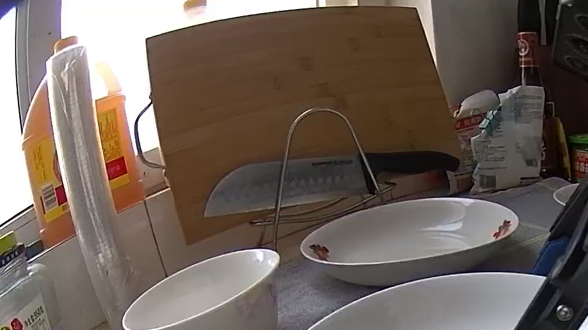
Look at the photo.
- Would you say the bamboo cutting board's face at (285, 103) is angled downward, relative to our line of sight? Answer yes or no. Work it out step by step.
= Normal (right, down, forward): (0.28, -0.31, -0.91)
Result: no
